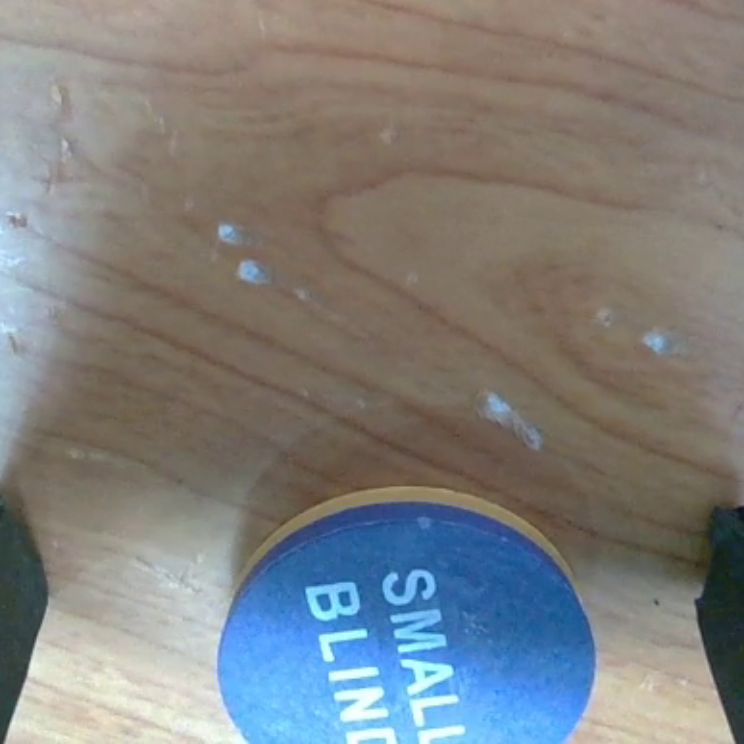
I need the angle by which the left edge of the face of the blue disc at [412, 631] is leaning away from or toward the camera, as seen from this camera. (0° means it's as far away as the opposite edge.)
4 degrees toward.

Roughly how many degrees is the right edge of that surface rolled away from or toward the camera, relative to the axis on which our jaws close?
1 degree away.

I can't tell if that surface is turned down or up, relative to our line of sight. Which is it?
Down.

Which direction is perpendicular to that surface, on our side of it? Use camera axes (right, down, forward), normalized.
x=0.01, y=0.41, z=-0.91

